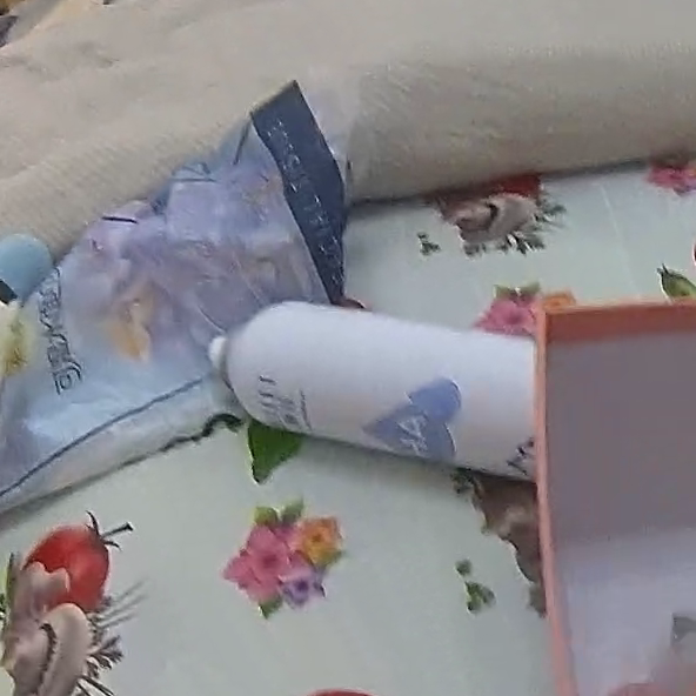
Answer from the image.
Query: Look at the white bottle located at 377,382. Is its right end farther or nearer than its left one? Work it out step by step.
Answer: Ends: right 549,415; left 209,353
Axis, left to right (right, down, forward): x=0.85, y=0.16, z=-0.50
Result: Nearer
